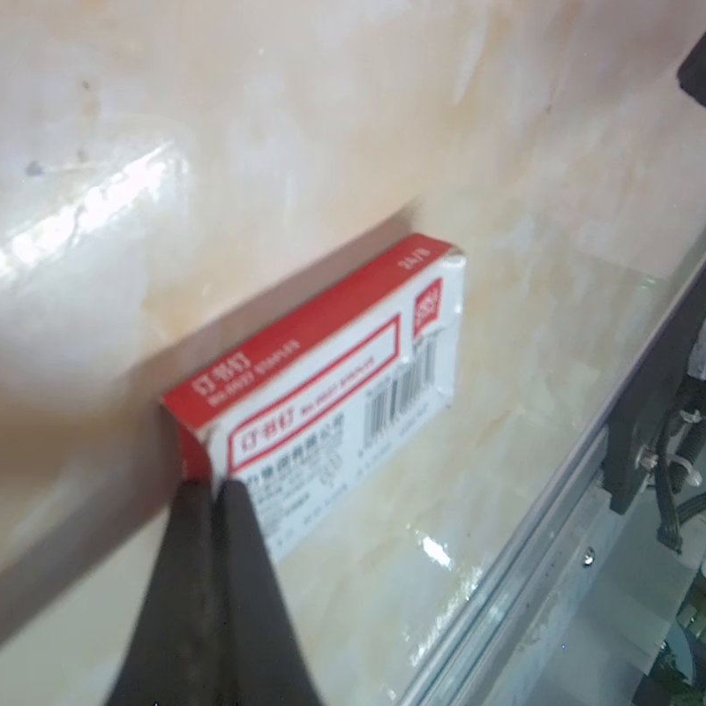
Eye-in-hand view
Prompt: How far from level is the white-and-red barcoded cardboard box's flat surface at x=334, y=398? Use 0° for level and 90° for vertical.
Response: 3 degrees.

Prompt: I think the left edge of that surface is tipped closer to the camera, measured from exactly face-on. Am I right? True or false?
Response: True.

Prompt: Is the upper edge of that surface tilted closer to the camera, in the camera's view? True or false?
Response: True.

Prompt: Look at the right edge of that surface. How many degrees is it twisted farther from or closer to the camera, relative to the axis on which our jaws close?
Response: Farther by 36 degrees.

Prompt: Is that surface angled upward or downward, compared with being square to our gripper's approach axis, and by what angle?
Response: Up by 12 degrees.

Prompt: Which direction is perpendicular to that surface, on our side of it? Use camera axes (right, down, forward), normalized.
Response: (0.76, 0.38, -0.53)

